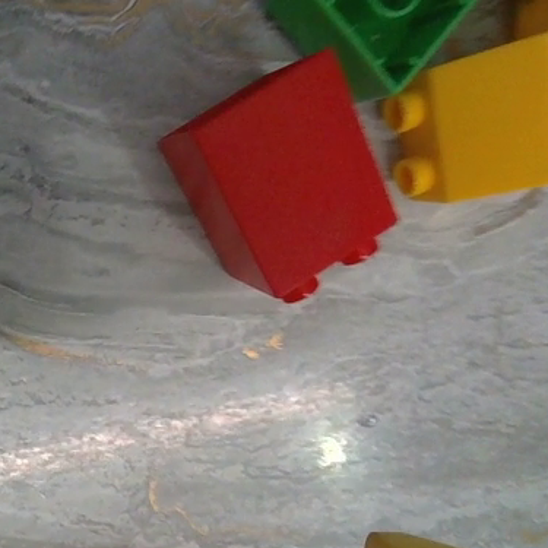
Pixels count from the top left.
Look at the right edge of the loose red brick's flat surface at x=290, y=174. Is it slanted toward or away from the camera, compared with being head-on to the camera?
away from the camera
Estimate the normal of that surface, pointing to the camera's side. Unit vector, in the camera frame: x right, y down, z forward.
x=0.39, y=0.16, z=-0.91
